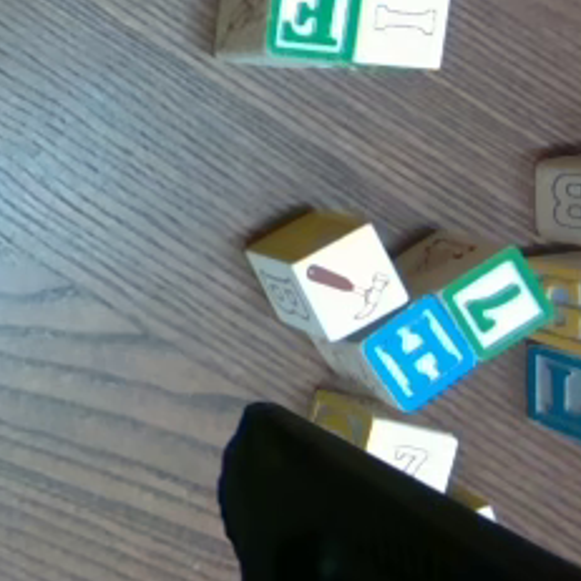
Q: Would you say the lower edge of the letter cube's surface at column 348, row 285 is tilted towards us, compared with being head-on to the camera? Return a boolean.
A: false
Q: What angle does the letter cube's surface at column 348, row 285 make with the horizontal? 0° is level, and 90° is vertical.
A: 2 deg
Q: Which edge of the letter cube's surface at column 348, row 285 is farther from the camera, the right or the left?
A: right
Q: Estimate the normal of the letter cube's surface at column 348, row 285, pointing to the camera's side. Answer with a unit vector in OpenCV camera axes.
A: x=0.52, y=0.18, z=-0.84
